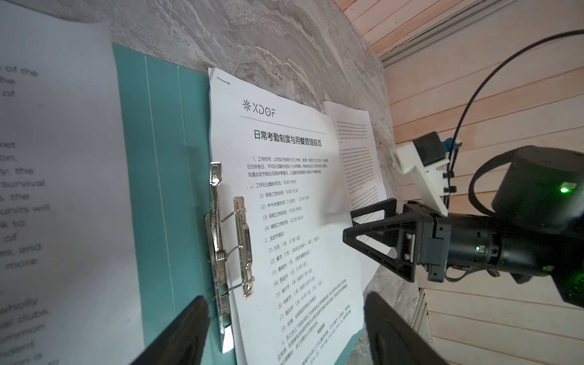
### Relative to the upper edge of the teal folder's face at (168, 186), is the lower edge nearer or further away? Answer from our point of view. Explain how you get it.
Normal (right, down, forward): (0.76, -0.15, -0.64)
Result: Nearer

